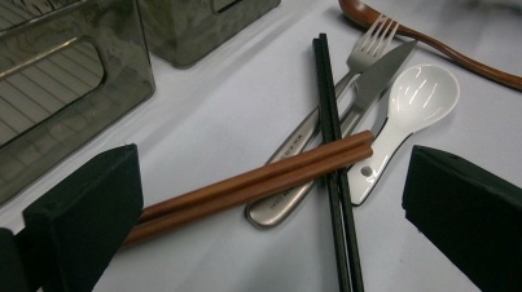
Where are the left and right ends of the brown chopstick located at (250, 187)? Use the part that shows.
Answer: (121, 235) and (374, 140)
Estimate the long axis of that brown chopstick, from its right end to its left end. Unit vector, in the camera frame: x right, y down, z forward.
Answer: [-0.91, 0.31, -0.27]
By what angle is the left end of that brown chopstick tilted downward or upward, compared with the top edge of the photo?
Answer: 21 degrees down
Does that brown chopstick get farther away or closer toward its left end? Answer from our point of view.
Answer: closer
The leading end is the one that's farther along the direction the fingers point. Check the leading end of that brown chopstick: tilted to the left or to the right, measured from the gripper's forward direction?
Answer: right
